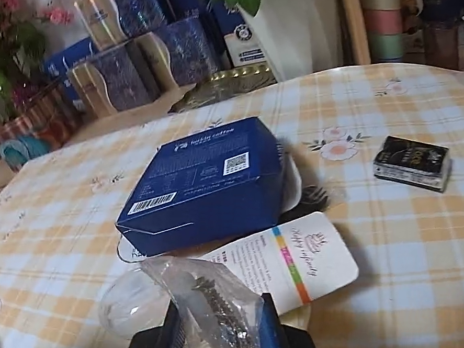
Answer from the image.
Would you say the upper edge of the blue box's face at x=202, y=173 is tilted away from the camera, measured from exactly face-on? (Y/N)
Y
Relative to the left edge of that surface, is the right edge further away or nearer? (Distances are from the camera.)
nearer
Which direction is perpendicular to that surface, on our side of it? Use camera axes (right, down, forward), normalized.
[-0.32, -0.85, -0.42]
